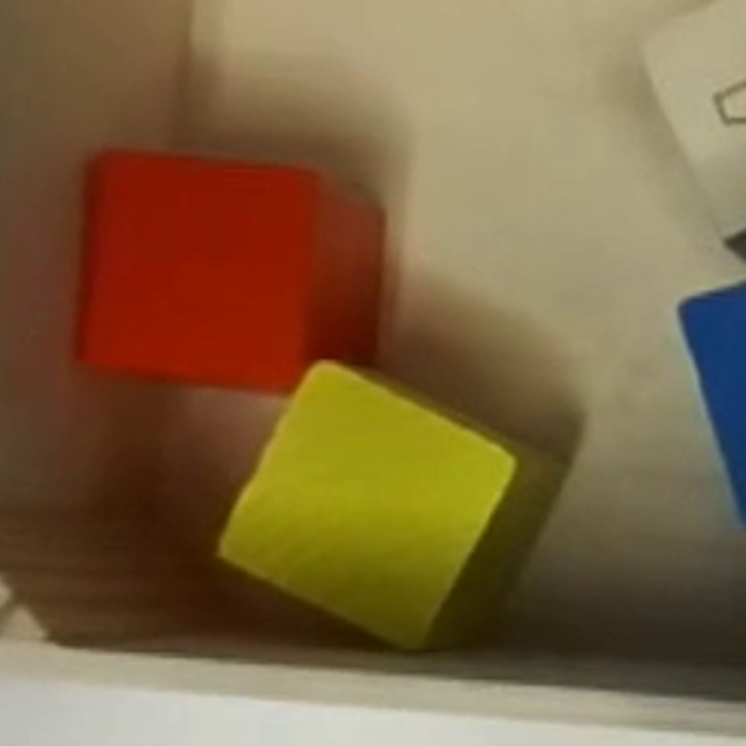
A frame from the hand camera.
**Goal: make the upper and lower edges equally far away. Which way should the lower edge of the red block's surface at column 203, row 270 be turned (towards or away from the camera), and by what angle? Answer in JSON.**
{"turn": "away", "degrees": 4}

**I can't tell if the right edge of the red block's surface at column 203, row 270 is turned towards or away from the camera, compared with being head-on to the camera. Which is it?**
towards

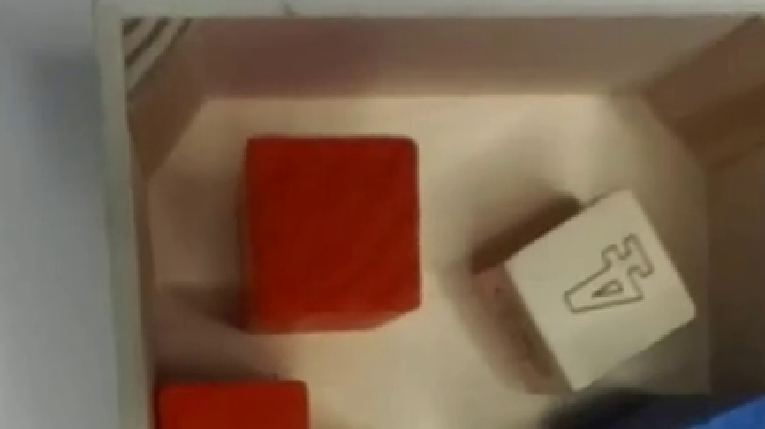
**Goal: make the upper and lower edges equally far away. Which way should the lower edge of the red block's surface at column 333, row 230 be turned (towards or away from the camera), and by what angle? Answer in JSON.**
{"turn": "away", "degrees": 1}

